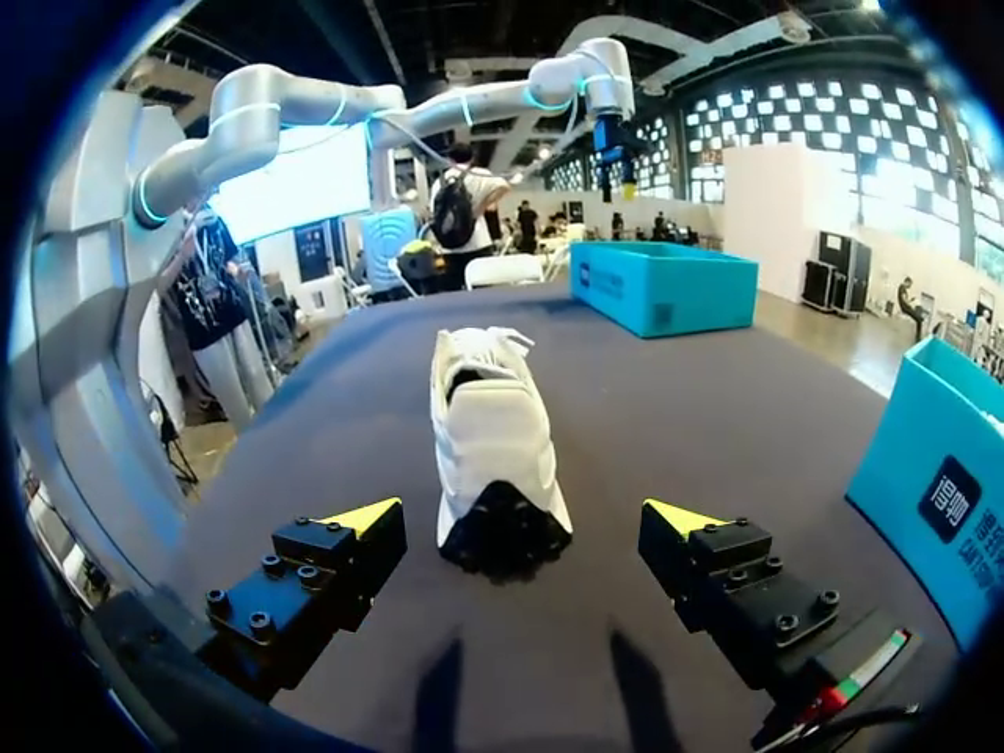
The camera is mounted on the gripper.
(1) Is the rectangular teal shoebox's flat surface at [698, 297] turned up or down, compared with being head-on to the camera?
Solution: Down.
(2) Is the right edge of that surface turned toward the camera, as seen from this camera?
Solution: No.
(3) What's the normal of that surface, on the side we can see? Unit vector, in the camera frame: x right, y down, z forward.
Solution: x=0.16, y=0.43, z=-0.89
